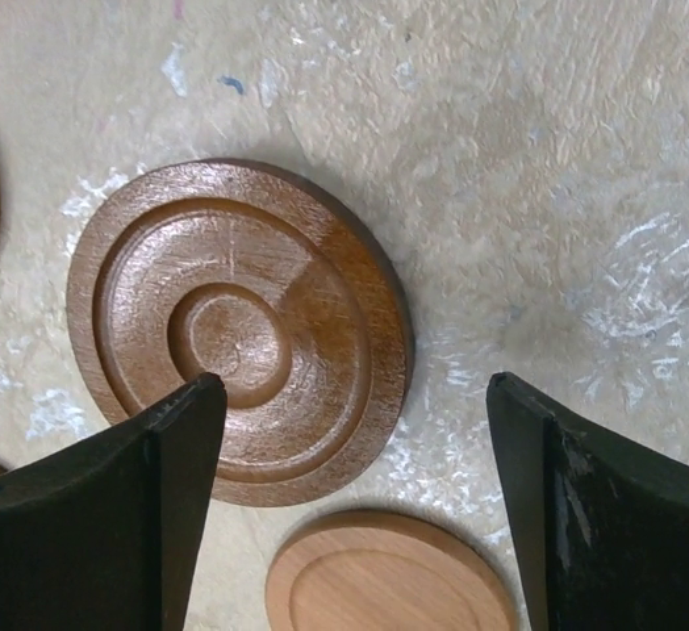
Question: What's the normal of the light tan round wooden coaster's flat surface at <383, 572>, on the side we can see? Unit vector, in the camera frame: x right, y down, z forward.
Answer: x=-0.26, y=0.36, z=-0.90

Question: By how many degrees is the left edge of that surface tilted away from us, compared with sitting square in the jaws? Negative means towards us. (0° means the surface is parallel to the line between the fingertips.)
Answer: 13

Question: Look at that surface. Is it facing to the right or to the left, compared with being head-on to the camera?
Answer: Left

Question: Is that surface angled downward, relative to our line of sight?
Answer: Yes

